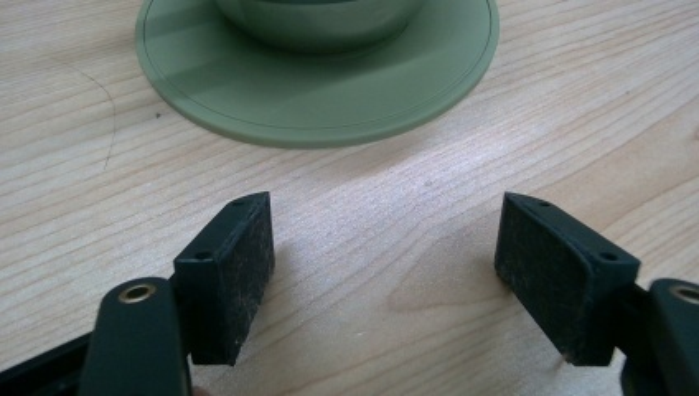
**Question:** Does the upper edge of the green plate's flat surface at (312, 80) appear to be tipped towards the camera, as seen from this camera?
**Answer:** nope

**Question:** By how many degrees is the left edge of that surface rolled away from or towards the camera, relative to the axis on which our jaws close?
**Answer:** 0 degrees

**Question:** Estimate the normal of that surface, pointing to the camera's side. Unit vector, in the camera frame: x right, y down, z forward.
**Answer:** x=0.00, y=-0.48, z=-0.88

